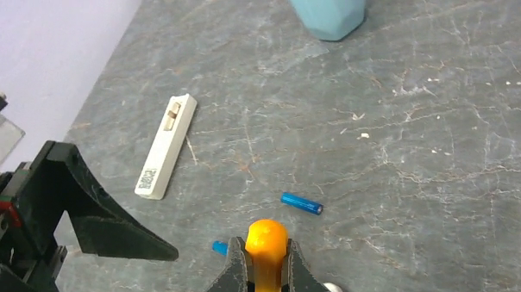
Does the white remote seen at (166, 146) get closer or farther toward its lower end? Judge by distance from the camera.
Closer
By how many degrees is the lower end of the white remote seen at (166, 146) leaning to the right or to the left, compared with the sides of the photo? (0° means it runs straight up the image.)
Left by 20 degrees
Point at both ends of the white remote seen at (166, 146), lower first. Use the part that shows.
(147, 198) and (186, 93)
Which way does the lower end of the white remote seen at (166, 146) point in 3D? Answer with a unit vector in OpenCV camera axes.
(-0.23, 0.85, -0.48)
